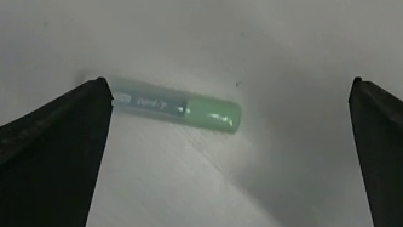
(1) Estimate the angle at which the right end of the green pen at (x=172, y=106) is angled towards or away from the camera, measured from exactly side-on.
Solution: Away by 4°.
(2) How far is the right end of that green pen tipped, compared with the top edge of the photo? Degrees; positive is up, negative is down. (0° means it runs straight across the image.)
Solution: -12
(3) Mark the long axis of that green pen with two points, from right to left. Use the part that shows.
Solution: (x=241, y=121) and (x=102, y=90)
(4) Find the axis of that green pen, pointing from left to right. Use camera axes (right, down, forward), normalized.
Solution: x=0.97, y=0.22, z=0.12
